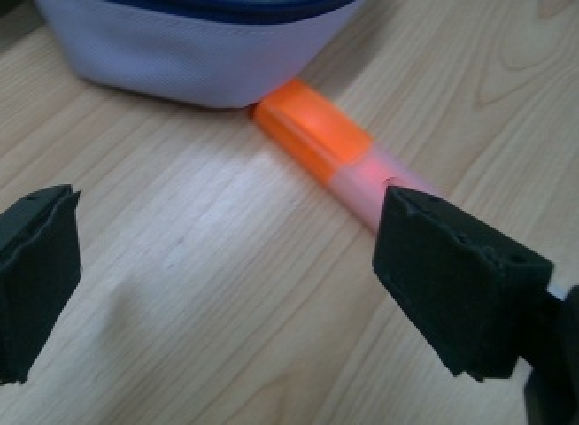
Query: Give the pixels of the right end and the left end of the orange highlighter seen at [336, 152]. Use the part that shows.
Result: [405, 219] and [271, 90]
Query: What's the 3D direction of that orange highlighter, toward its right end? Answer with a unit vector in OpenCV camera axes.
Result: [0.66, 0.74, -0.17]
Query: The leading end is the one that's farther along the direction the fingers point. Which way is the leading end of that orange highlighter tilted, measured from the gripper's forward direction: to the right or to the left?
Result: left
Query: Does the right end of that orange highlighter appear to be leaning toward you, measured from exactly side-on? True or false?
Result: true
